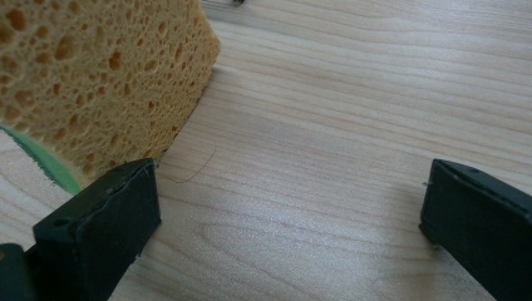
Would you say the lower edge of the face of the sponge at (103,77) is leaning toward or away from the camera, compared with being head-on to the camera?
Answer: Away.
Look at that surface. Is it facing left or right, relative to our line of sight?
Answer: Right.
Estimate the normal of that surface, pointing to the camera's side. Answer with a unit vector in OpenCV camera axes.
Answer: [0.92, 0.31, -0.24]
